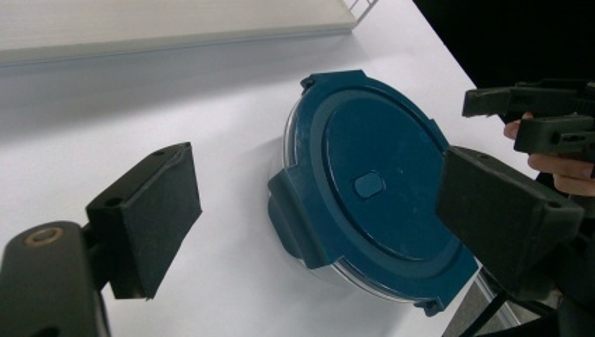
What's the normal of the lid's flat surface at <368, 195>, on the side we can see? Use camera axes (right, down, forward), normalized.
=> [0.48, -0.40, -0.79]
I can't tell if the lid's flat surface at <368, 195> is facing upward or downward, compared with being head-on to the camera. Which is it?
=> up
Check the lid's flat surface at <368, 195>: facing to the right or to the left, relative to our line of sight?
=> right
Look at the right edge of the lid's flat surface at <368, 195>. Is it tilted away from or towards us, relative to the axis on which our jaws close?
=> away
